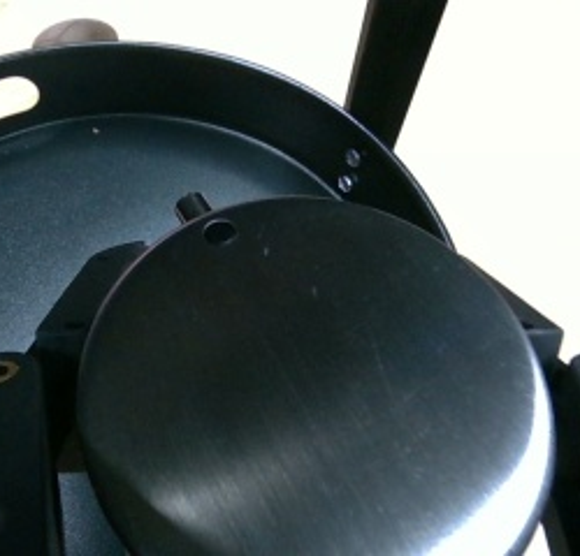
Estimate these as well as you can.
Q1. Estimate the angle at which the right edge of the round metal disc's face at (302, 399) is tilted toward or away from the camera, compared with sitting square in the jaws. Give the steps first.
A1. Normal (right, down, forward): x=0.03, y=-0.60, z=-0.80
Line between the fingertips: x=0.99, y=0.00, z=0.11
Result: 3 degrees toward the camera

